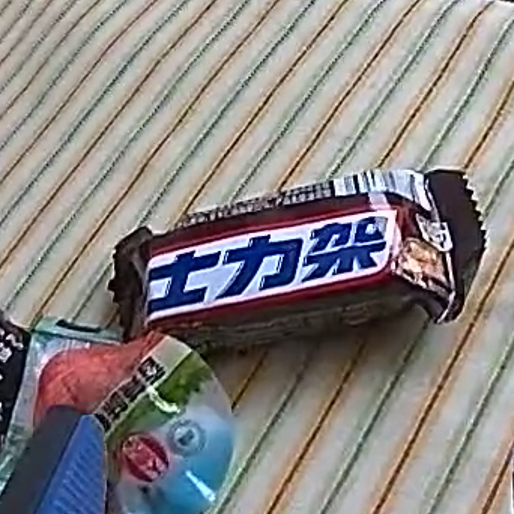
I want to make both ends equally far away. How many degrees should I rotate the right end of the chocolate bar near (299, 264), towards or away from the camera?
Turn it 1° away from the camera
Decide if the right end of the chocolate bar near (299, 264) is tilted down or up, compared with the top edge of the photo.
Up
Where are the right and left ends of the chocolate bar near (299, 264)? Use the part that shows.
(483, 228) and (114, 299)
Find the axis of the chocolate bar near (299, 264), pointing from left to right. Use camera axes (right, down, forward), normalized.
(0.98, -0.19, -0.06)
